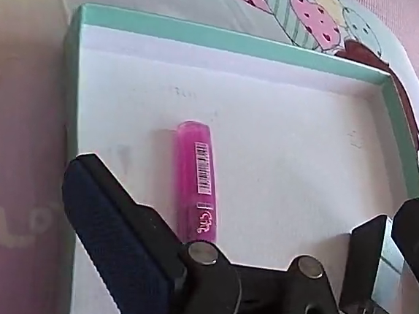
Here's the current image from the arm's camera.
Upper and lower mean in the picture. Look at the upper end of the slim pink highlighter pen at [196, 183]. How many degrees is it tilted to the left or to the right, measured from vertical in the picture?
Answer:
3 degrees left
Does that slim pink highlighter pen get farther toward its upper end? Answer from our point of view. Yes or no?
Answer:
Yes
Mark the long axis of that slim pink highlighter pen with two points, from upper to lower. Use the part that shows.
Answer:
[190, 120] and [197, 245]
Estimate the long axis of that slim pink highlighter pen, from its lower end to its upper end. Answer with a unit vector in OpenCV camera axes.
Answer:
x=-0.14, y=-0.90, z=0.42
